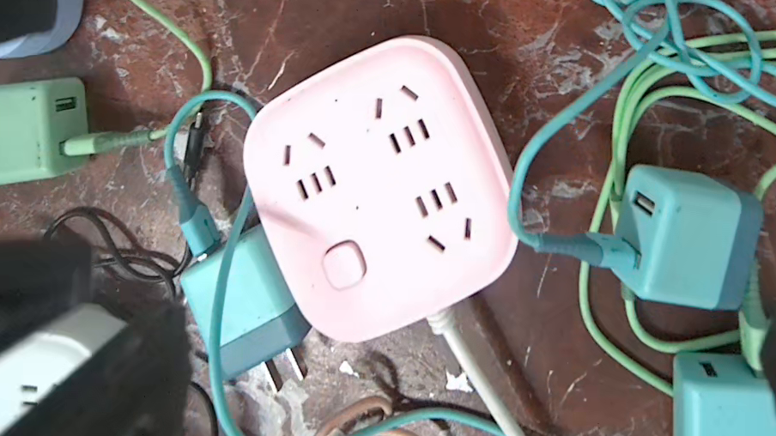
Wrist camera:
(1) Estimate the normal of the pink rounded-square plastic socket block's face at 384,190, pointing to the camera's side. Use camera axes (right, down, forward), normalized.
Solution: [-0.26, 0.30, -0.92]
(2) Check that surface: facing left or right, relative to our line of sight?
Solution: left
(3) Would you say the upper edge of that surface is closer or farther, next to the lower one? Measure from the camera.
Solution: closer
